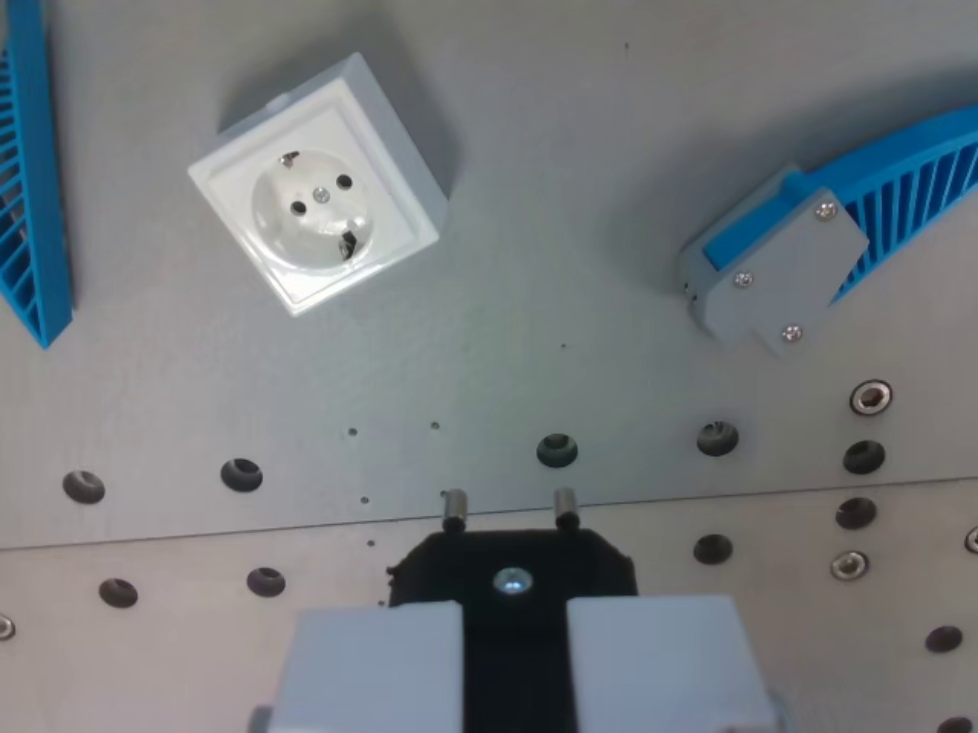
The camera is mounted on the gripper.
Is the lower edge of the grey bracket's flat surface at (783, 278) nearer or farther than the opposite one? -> farther
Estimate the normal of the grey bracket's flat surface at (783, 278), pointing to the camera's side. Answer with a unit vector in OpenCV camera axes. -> (0.07, 0.44, -0.90)
